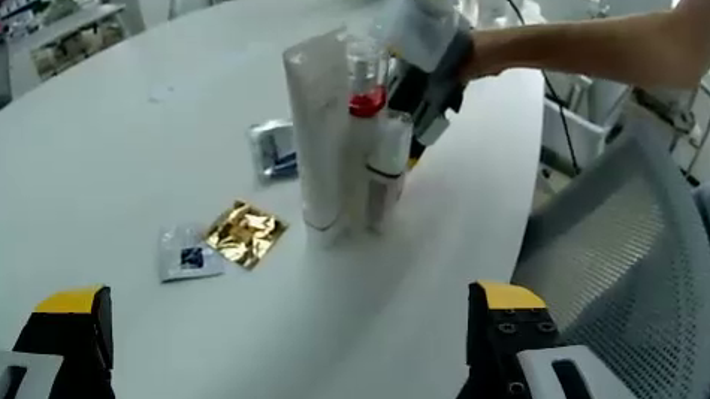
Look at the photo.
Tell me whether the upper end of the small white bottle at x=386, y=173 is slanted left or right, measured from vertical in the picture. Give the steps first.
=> Ends: upper x=397, y=115; lower x=372, y=230
Result: right
